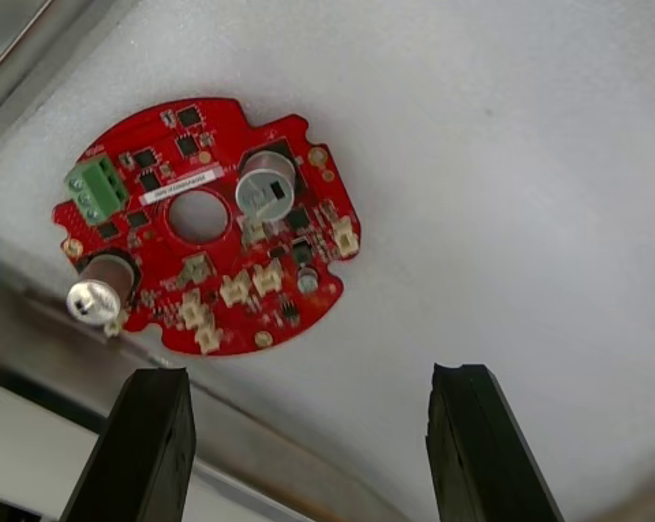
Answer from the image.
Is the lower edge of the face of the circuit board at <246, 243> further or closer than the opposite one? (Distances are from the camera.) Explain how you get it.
Normal (right, down, forward): (0.03, 0.52, -0.85)
Result: Further.

